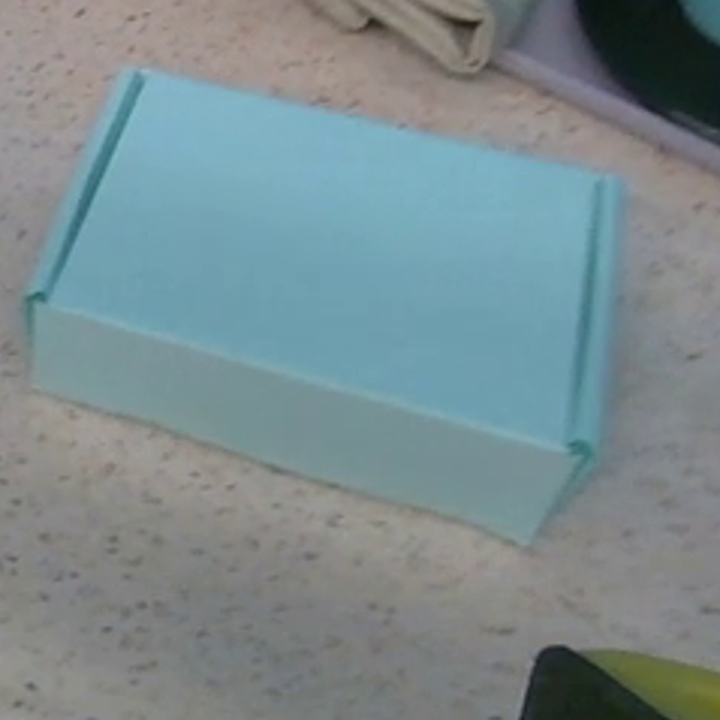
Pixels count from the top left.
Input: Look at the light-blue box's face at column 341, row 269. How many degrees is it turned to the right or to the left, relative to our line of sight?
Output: to the right by 13 deg
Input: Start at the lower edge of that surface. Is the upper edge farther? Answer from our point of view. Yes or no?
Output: yes
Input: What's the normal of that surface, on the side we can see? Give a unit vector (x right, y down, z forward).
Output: [0.19, -0.55, -0.81]
